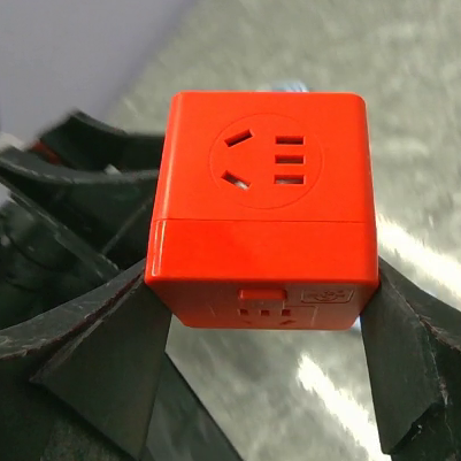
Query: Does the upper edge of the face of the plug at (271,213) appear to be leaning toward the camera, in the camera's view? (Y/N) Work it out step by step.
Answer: Normal (right, down, forward): [-0.09, -0.37, -0.93]
Result: N
